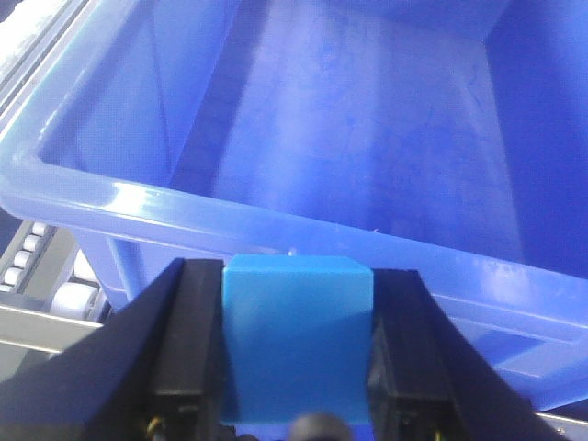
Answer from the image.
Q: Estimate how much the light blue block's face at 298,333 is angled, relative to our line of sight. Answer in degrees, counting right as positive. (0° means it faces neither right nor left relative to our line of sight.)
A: 1
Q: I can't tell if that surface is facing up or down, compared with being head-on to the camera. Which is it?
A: down
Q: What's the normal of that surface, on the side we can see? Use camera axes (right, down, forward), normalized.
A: [0.01, 0.18, -0.98]
